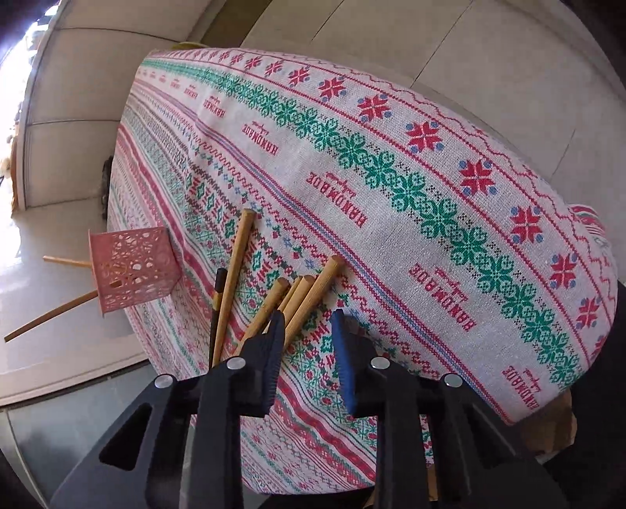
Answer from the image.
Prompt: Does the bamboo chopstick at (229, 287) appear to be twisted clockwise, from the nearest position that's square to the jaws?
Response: yes

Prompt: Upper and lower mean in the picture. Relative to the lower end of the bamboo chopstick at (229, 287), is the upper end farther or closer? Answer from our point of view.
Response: closer

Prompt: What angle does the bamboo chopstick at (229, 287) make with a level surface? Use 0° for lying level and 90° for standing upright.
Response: 0 deg

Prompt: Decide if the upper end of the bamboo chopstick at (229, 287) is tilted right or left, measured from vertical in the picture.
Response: right

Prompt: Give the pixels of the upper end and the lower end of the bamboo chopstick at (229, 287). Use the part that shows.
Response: (249, 209) and (215, 366)

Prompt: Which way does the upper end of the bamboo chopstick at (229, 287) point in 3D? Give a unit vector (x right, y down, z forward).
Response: (0.35, -0.84, -0.40)

